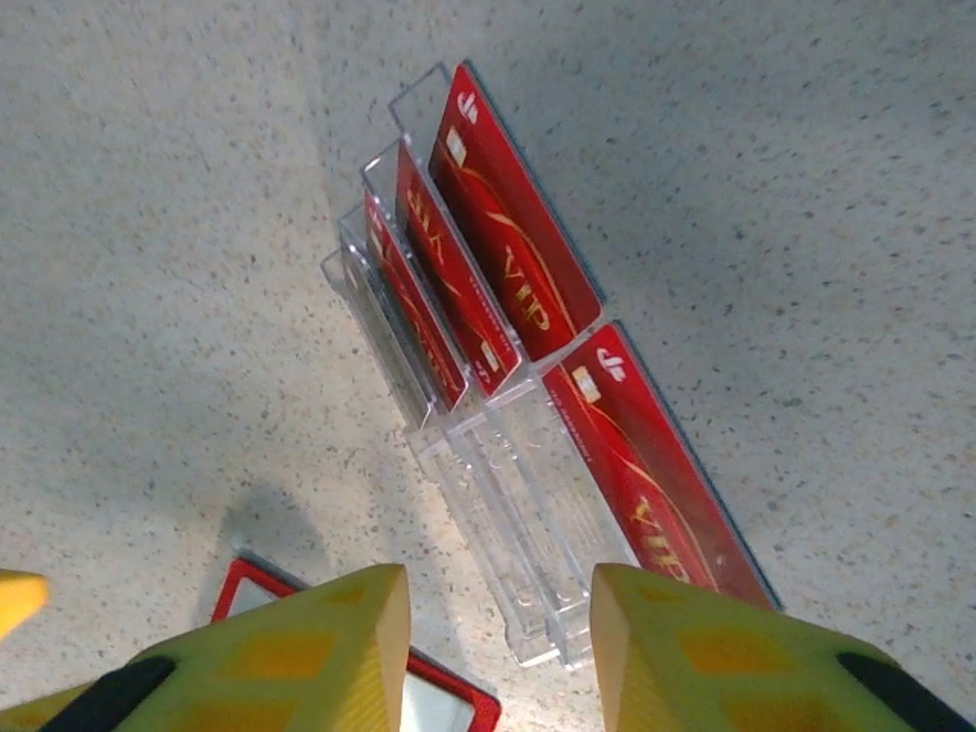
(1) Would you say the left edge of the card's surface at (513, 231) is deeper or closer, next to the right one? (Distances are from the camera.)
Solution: deeper
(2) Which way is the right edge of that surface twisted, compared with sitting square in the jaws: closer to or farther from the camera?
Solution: closer
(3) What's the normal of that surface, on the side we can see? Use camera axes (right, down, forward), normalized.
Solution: x=-0.85, y=0.39, z=-0.36
